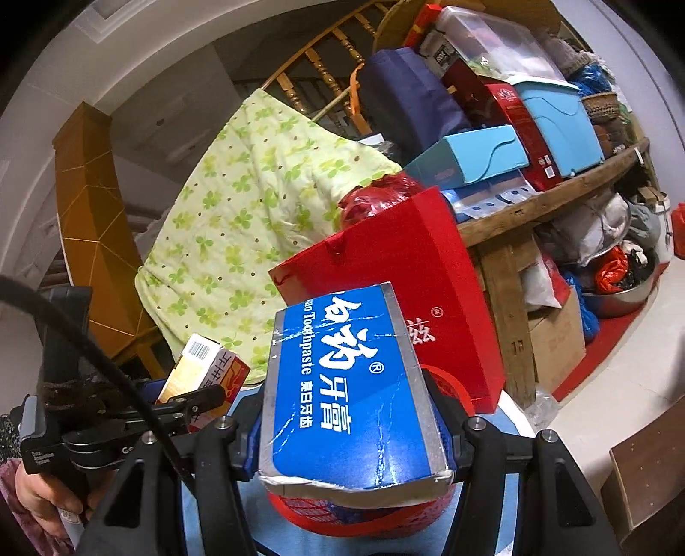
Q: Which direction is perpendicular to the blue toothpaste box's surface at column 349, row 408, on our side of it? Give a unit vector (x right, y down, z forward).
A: [-0.12, -0.83, -0.55]
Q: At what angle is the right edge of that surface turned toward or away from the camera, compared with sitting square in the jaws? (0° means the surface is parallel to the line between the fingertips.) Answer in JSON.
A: {"direction": "toward", "degrees": 6}
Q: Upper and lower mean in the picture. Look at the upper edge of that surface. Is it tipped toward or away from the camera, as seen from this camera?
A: away
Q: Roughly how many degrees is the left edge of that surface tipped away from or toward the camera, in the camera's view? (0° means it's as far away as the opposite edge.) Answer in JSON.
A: {"direction": "away", "degrees": 6}
